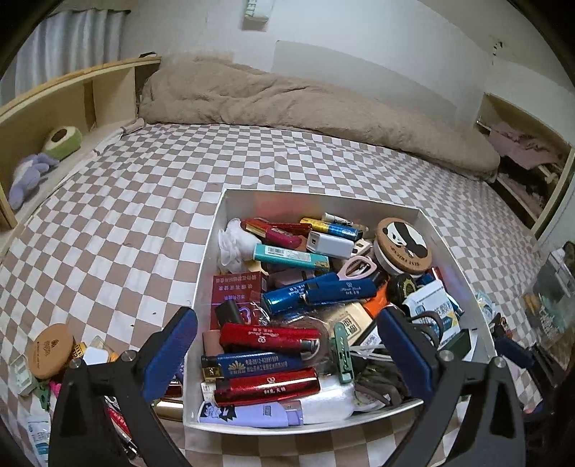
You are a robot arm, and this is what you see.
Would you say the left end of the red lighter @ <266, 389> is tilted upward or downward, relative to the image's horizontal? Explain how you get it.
Ends: left <213, 394>; right <318, 379>
Result: Downward.
